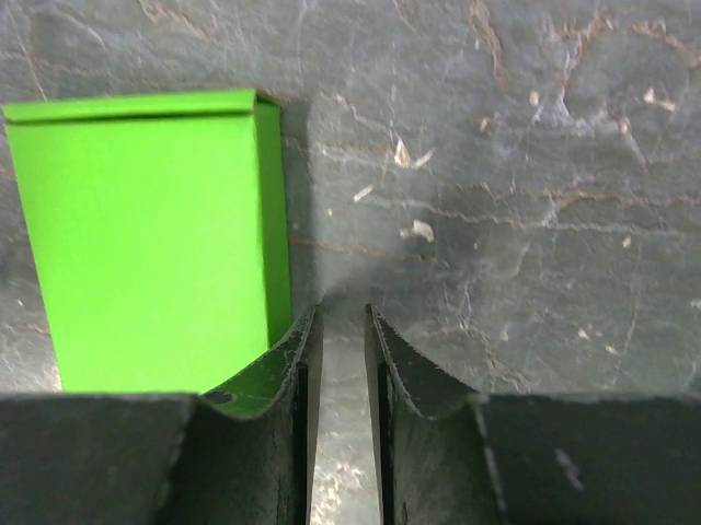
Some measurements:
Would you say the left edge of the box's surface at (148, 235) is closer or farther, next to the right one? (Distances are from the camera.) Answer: Farther.
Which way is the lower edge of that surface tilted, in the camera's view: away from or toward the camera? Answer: Away.
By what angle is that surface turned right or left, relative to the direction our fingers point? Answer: Left by 12°.
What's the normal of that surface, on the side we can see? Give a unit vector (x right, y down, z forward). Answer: (-0.15, 0.28, -0.95)
